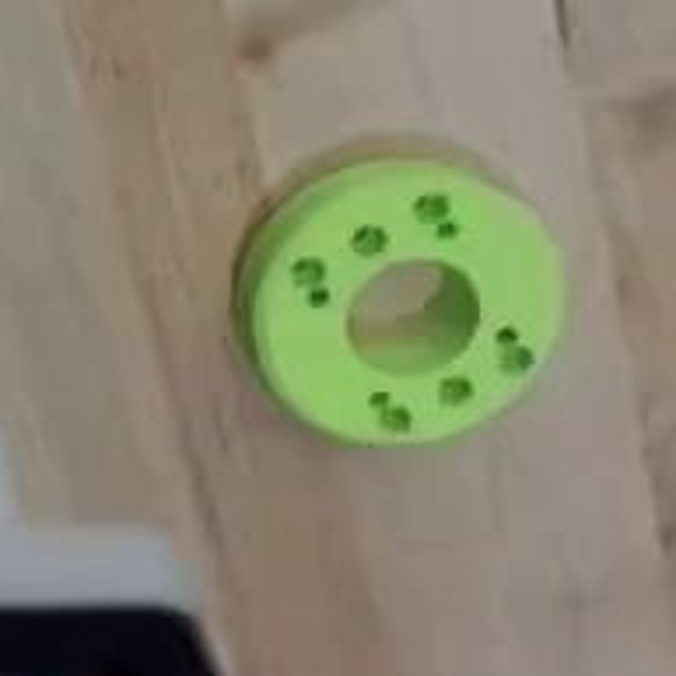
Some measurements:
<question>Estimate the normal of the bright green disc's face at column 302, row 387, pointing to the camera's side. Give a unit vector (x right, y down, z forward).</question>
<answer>(0.40, 0.42, -0.81)</answer>
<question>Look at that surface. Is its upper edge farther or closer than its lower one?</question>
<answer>Closer</answer>
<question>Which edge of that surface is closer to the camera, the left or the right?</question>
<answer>The left edge</answer>
